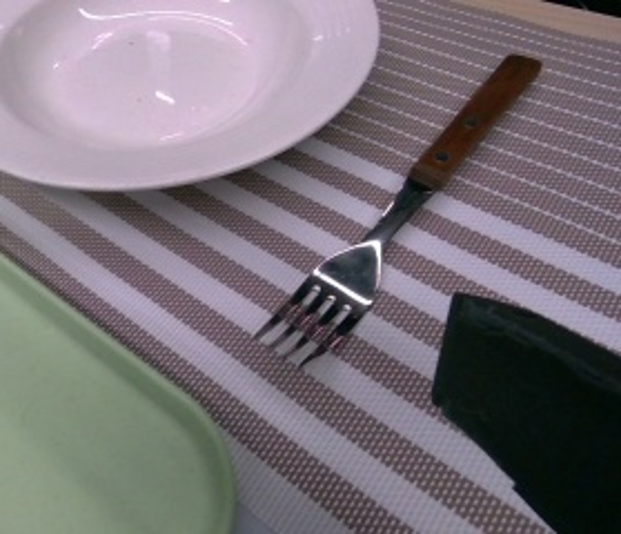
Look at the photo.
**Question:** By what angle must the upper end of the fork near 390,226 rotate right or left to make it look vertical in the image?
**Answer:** turn it left by 38 degrees

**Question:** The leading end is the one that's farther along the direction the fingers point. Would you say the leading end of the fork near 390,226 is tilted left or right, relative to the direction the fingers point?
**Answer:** right

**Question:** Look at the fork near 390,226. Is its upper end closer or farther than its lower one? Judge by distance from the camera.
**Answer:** farther

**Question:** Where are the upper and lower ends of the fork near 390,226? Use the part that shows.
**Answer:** 524,56 and 283,360

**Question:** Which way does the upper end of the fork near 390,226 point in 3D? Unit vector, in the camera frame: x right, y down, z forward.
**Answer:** [0.55, -0.70, 0.46]

